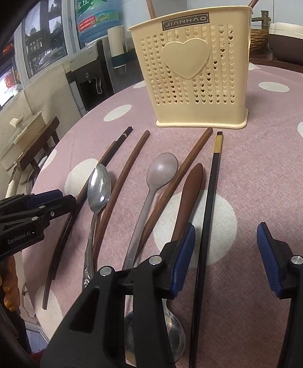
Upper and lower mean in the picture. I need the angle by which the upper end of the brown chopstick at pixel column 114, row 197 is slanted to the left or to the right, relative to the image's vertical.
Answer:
23 deg right.
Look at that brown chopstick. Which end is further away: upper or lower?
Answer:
Upper.
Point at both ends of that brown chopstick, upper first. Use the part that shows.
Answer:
column 148, row 130 and column 91, row 267
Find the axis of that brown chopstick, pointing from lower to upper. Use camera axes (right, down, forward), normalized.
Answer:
x=0.29, y=-0.78, z=0.55
